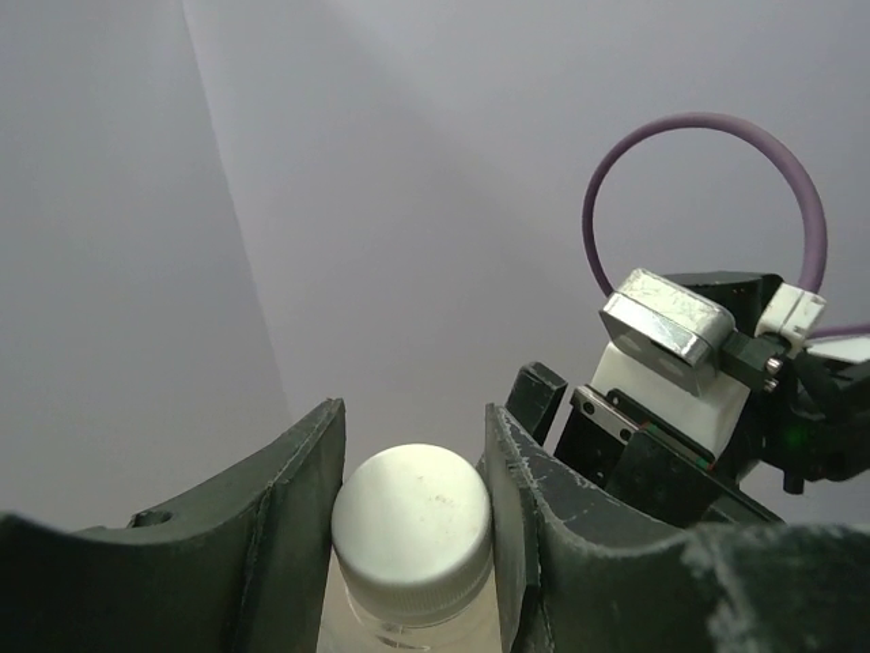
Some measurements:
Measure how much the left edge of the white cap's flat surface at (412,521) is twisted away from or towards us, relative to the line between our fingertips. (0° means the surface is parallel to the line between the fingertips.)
away by 8°
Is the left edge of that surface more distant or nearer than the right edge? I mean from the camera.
more distant
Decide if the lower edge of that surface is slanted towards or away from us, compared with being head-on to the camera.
towards
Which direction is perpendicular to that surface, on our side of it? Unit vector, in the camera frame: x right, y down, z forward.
[-0.13, -0.70, -0.70]
